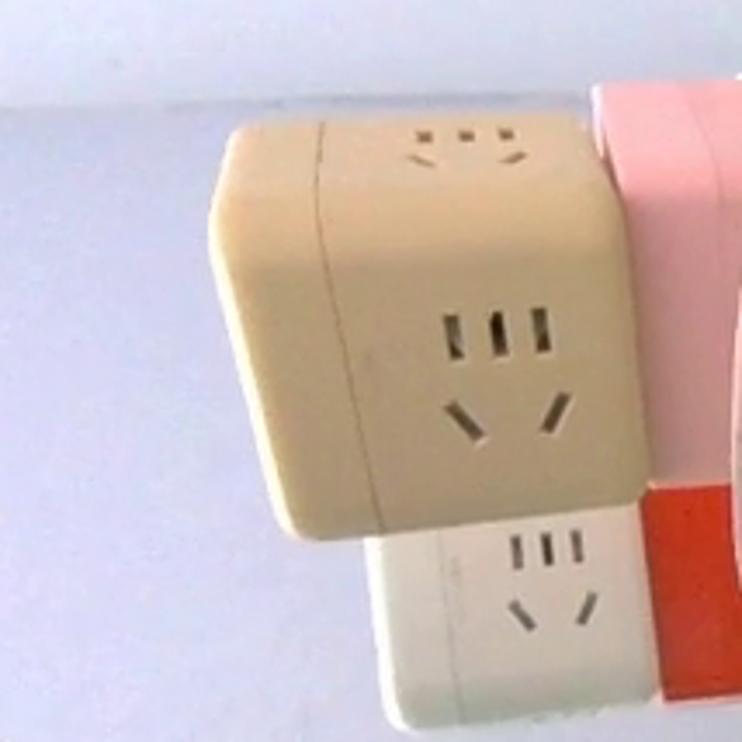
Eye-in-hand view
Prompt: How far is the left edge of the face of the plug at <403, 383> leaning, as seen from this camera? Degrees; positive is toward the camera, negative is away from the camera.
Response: 0

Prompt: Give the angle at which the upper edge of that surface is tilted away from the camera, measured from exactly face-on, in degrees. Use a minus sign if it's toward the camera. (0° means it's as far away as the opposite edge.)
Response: -14

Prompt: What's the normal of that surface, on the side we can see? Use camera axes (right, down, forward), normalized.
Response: (-0.02, 0.23, -0.97)

